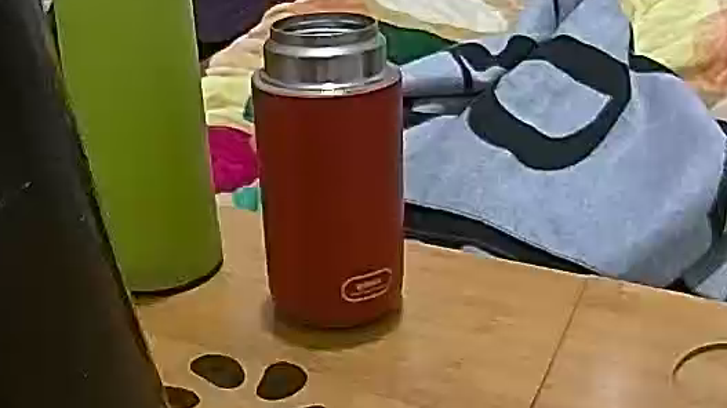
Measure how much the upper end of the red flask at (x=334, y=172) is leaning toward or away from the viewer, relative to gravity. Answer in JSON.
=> {"direction": "away", "degrees": 3}
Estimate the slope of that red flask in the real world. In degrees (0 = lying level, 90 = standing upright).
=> 86°.
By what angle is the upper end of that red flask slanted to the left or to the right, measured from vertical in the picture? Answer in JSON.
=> {"direction": "none", "degrees": 0}
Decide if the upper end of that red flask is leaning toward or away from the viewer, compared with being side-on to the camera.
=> Toward.
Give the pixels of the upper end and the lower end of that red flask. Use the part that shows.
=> (x=333, y=11) and (x=334, y=332)
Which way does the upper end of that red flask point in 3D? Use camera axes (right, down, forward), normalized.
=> x=0.01, y=-0.93, z=-0.37
